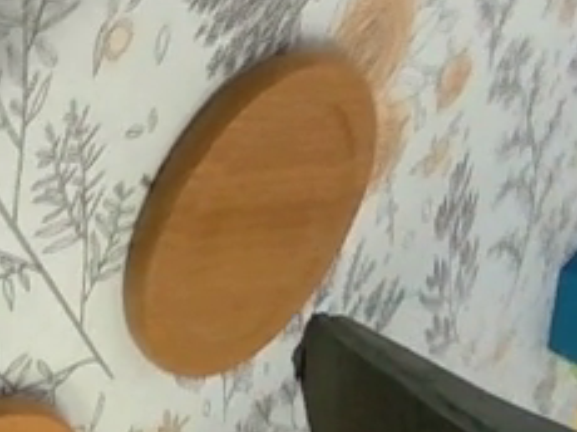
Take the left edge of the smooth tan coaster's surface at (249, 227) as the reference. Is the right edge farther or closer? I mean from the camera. Farther.
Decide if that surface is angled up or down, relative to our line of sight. Down.
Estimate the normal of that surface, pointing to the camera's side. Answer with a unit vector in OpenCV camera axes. (0.77, 0.44, -0.46)
